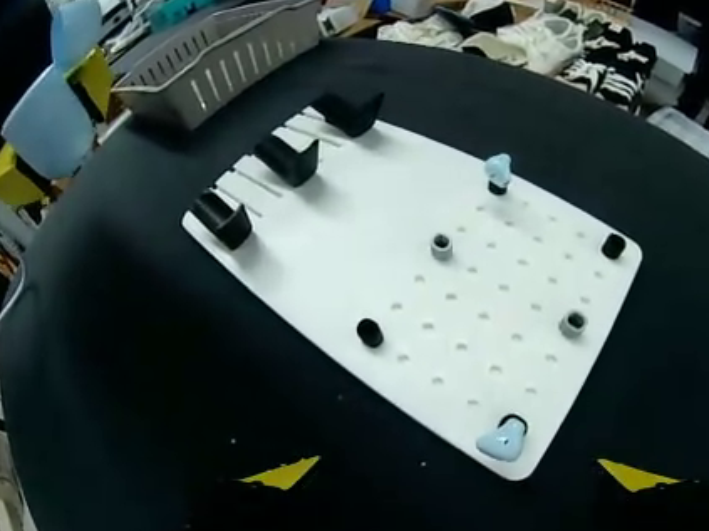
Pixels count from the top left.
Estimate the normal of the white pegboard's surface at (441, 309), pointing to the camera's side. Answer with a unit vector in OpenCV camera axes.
[-0.25, -0.52, -0.82]
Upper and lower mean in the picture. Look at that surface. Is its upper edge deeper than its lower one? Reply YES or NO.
YES
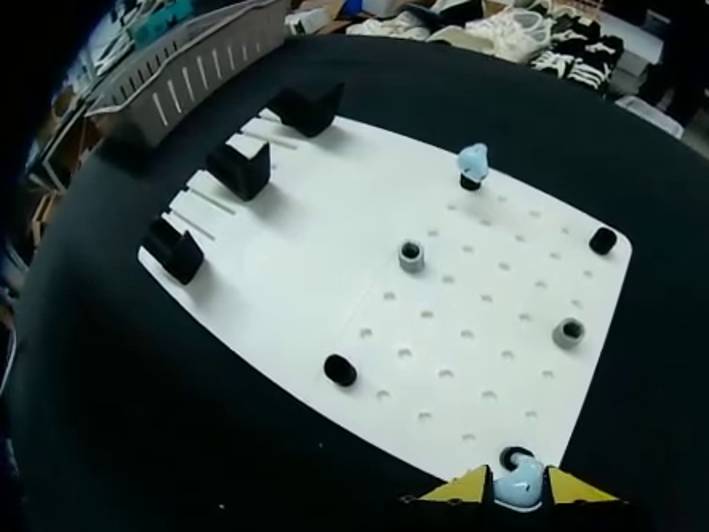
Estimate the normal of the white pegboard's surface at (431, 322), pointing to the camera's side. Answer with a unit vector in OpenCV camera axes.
[-0.21, -0.50, -0.84]
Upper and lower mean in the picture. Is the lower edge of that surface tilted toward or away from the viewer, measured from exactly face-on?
toward
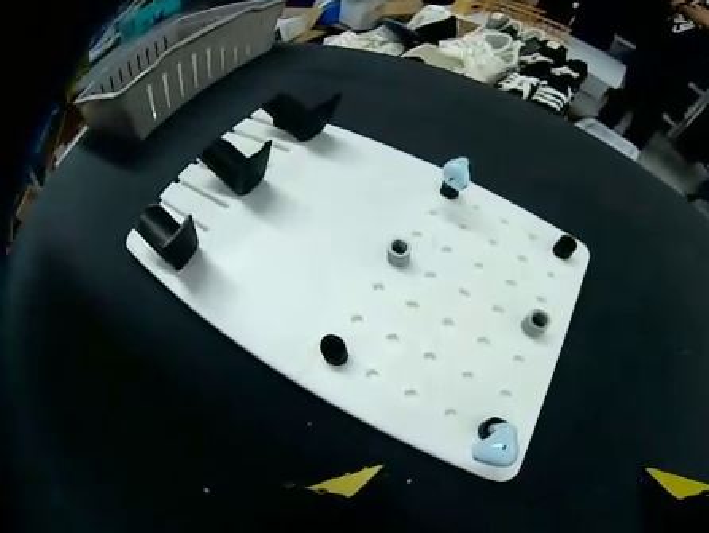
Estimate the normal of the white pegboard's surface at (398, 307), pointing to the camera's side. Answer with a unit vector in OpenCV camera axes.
[-0.07, -0.54, -0.84]
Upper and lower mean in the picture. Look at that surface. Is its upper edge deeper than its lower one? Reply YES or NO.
YES
